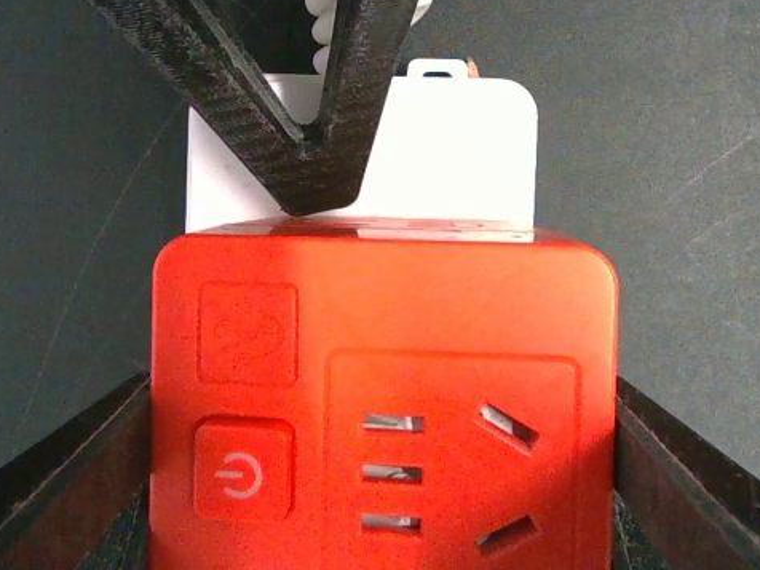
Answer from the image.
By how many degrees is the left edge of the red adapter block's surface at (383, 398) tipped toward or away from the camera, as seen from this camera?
Away by 4°.
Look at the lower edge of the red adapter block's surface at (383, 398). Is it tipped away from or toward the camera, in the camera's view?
Away.
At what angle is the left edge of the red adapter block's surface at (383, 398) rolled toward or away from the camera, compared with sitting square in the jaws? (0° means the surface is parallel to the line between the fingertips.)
Away by 4°.
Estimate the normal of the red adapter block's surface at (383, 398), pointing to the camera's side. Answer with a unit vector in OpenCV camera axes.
x=-0.07, y=0.12, z=-0.99
